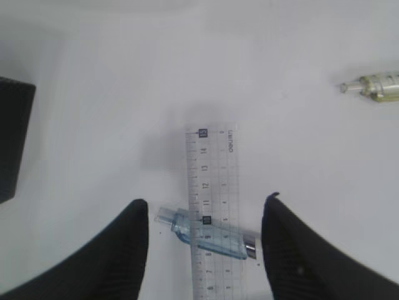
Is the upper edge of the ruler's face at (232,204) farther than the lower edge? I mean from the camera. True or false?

false

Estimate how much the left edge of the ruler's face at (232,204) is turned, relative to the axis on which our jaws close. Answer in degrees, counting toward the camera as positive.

-2

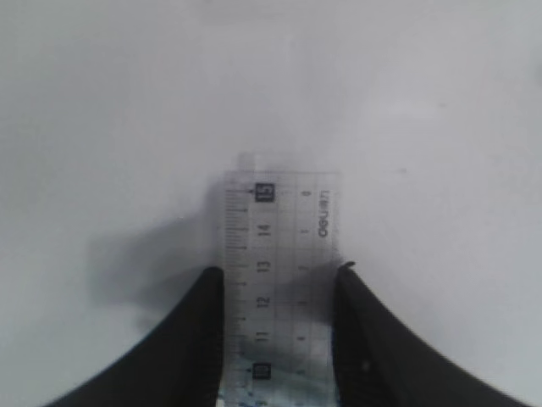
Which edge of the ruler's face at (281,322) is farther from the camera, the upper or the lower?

lower

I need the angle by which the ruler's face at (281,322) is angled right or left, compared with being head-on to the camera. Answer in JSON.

{"direction": "right", "degrees": 7}

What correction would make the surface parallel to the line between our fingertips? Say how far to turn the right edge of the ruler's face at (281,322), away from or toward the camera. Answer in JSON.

{"turn": "toward", "degrees": 5}

